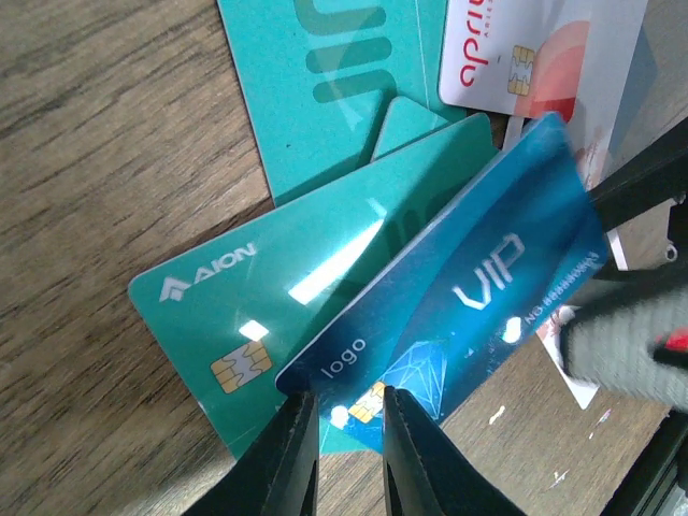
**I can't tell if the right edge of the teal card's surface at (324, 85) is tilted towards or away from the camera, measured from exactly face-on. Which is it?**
Away.

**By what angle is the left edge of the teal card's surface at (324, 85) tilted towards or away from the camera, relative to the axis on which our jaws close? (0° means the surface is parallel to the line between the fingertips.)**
Towards by 33 degrees.

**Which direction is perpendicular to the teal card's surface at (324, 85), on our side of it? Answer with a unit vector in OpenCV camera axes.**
x=0.53, y=0.25, z=-0.81

